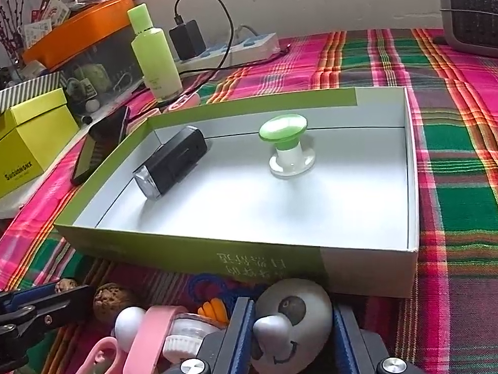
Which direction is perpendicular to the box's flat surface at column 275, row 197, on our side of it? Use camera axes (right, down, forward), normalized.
(-0.32, -0.73, -0.61)
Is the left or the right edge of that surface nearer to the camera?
The right edge
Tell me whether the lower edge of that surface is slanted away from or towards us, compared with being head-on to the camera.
Towards us
